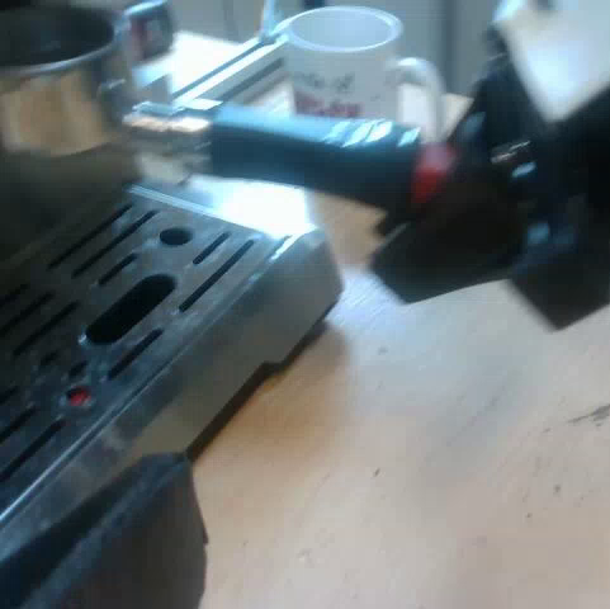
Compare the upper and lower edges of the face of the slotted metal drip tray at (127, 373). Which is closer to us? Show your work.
Normal (right, down, forward): (-0.06, -0.76, -0.65)
Result: the lower edge
